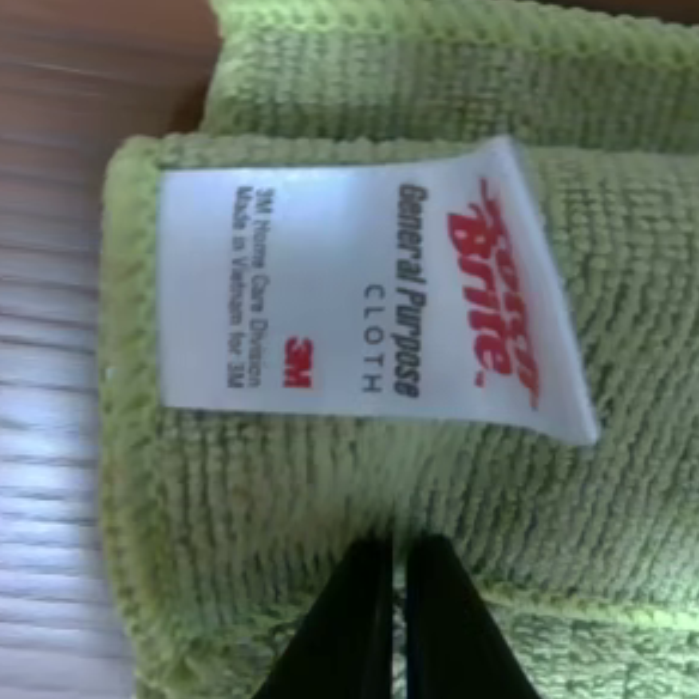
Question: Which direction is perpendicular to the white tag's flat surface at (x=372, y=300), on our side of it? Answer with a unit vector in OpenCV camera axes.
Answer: x=0.03, y=0.14, z=-0.99

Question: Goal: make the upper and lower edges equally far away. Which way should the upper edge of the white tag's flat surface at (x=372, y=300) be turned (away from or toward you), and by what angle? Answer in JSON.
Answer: {"turn": "away", "degrees": 4}

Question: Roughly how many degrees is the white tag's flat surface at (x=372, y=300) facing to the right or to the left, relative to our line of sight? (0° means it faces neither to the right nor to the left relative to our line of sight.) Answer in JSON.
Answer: {"direction": "right", "degrees": 3}

